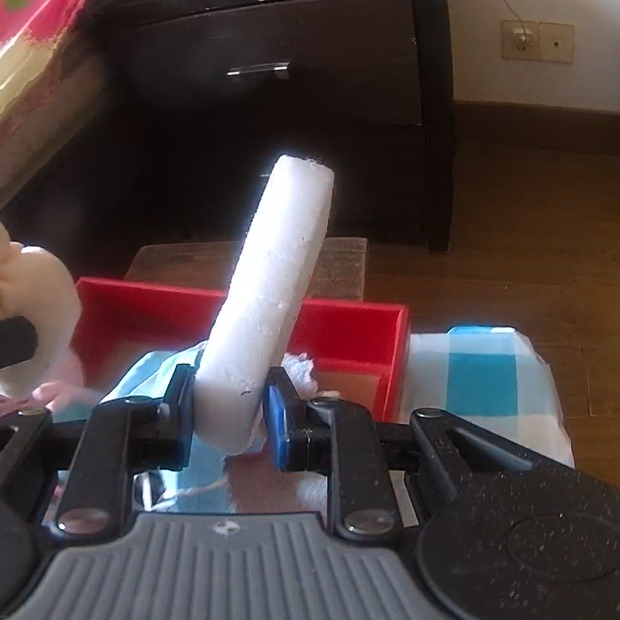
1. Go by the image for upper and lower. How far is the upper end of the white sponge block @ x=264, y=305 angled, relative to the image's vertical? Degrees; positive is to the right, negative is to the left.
20
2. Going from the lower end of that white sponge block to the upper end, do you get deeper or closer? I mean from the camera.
Deeper
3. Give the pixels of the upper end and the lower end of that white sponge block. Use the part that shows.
x=314, y=162 and x=211, y=447
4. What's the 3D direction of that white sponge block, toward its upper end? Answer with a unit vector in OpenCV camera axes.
[0.31, -0.93, 0.22]
